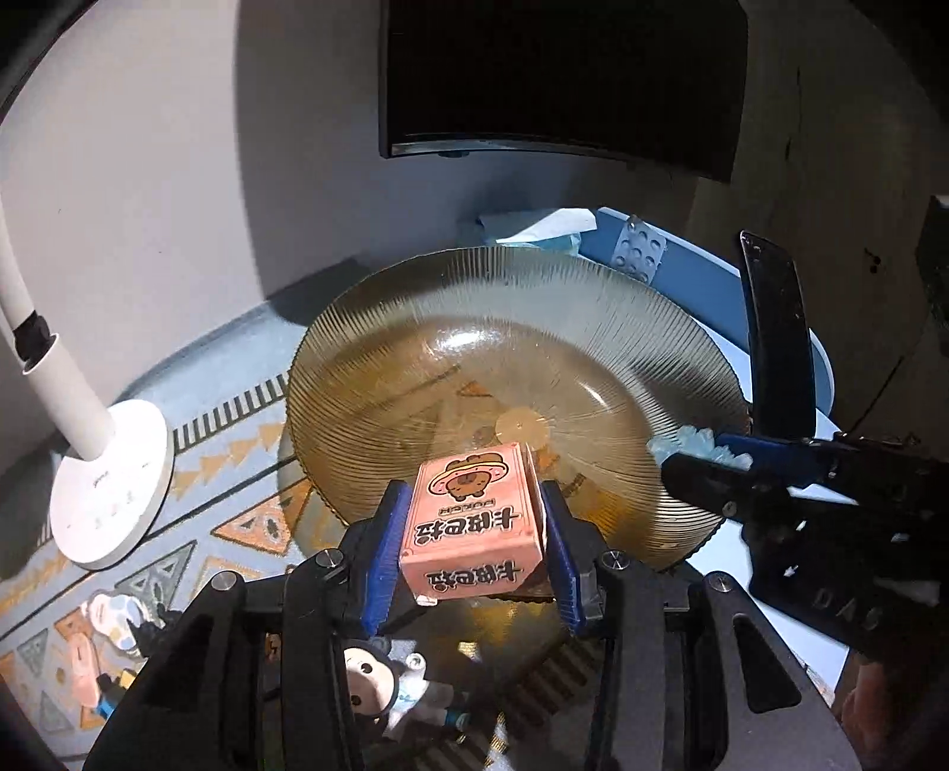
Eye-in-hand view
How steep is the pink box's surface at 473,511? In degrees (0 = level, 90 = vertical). 28°.
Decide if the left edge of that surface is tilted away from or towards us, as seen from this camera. Away.
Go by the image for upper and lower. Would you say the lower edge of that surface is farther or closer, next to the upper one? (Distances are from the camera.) Closer.
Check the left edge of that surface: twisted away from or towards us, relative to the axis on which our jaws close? Away.
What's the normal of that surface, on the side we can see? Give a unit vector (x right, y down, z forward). x=-0.21, y=-0.92, z=-0.35
